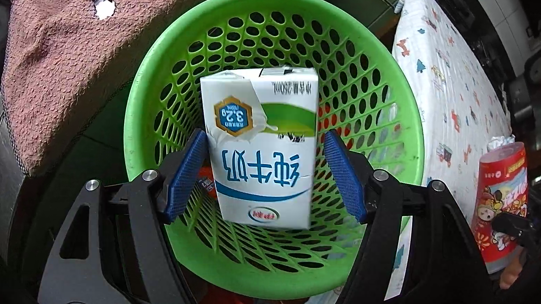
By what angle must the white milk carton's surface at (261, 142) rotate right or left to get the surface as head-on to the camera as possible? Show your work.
Normal (right, down, forward): x=-0.18, y=0.42, z=-0.89
Result: turn it right by 13°
